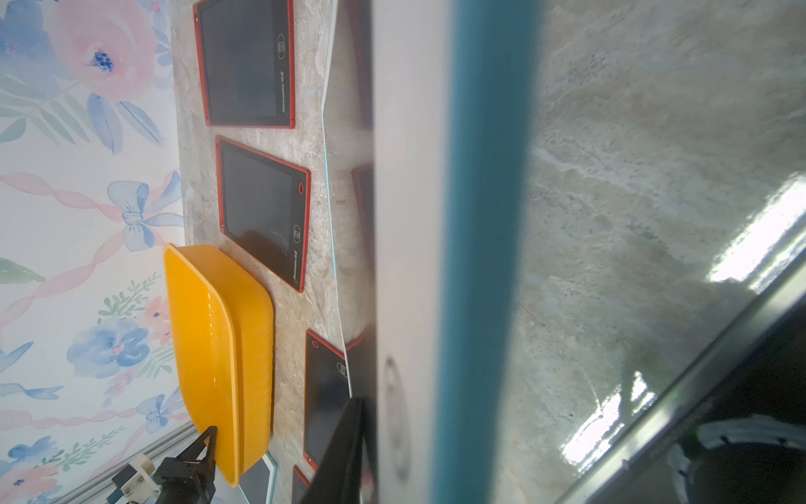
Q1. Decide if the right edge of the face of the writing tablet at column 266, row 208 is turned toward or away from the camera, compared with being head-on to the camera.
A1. toward

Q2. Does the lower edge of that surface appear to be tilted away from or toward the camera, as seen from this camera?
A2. away

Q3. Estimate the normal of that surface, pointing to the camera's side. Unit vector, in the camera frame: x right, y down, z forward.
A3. [-0.58, 0.21, -0.79]

